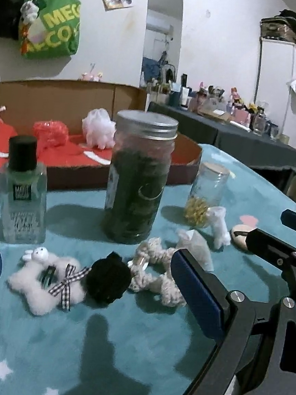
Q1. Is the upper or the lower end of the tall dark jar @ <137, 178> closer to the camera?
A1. Upper

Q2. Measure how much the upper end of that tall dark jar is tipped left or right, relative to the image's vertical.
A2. 13 degrees right

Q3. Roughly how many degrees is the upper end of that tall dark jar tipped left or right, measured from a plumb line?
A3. 0 degrees

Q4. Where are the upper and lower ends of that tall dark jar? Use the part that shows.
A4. <150, 111> and <121, 243>

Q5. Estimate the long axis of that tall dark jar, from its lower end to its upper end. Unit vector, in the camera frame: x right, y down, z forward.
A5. (0.24, -0.85, -0.47)

